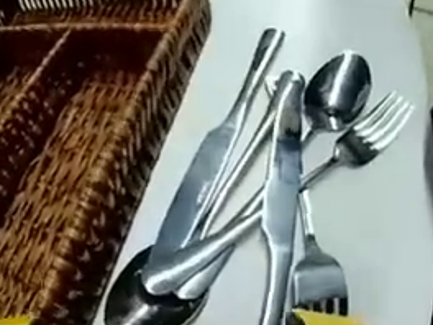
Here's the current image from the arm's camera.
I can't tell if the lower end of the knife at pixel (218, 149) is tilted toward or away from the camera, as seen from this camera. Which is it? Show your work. Ends: lower (156, 267); upper (276, 29)
Axis, upper to lower (right, down, forward): (-0.39, 0.78, -0.49)
Result: Toward
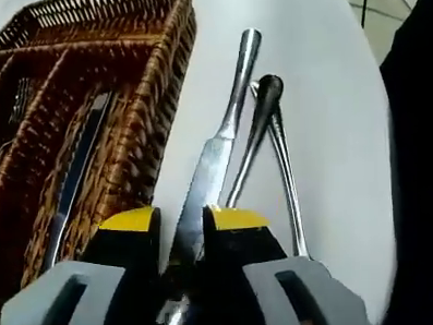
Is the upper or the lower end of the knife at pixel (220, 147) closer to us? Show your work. Ends: upper (254, 29); lower (175, 261)
Axis, lower to upper (right, down, forward): (0.31, -0.89, 0.33)
Result: Lower
